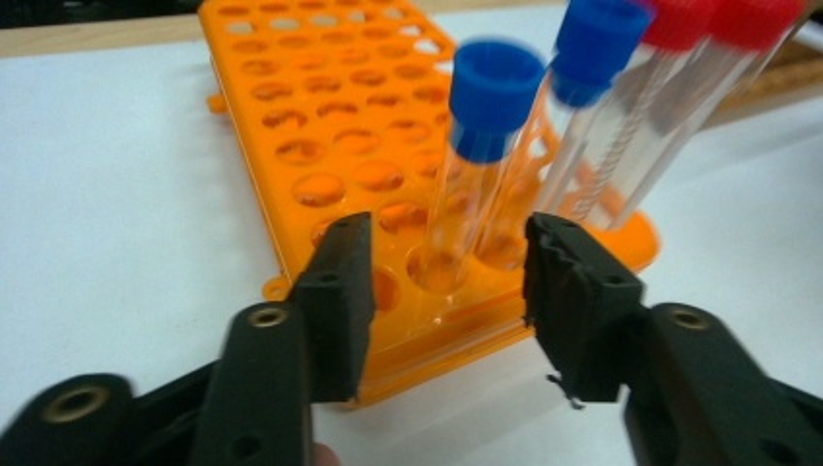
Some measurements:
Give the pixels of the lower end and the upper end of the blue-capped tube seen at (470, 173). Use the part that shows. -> (433, 291) and (510, 43)
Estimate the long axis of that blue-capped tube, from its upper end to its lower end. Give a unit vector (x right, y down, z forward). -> (-0.10, 0.57, 0.82)
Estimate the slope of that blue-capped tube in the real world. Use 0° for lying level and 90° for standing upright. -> 83 degrees
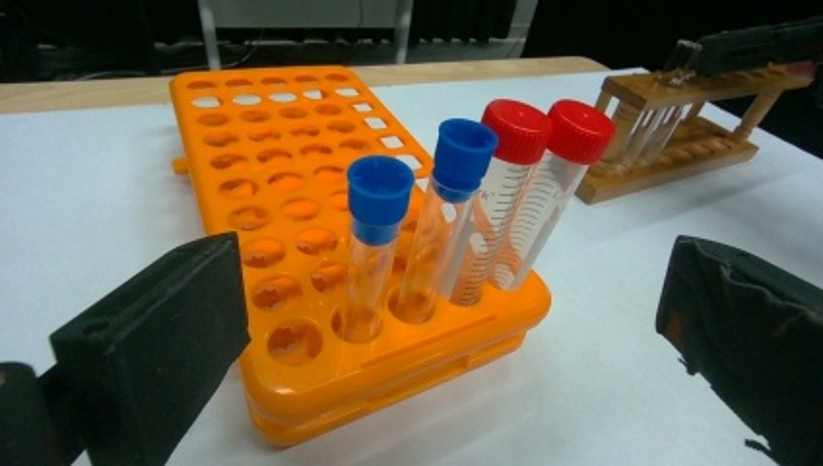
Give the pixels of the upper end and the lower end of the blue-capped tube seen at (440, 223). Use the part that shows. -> (470, 120) and (411, 323)
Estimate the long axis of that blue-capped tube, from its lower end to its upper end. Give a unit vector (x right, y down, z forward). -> (0.16, -0.70, -0.70)
